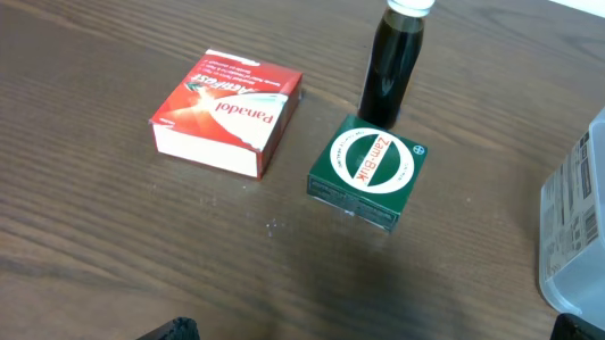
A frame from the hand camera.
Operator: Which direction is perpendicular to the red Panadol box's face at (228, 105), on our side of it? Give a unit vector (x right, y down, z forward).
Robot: x=0.02, y=-0.61, z=-0.79
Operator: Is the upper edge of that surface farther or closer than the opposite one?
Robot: Farther
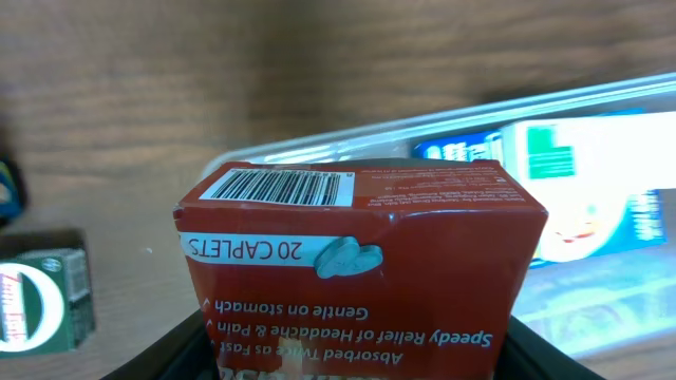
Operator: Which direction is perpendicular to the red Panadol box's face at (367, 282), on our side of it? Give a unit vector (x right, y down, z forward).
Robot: x=-0.02, y=0.33, z=-0.94
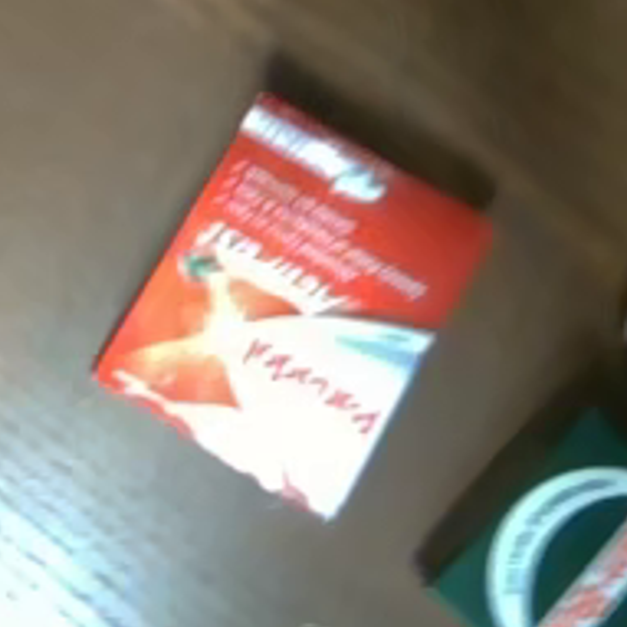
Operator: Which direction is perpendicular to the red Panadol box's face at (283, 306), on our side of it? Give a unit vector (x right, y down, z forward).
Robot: x=0.05, y=0.12, z=-0.99
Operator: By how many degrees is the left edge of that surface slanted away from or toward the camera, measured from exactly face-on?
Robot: 1° toward the camera
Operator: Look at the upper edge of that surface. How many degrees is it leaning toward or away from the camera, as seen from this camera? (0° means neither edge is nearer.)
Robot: 6° toward the camera
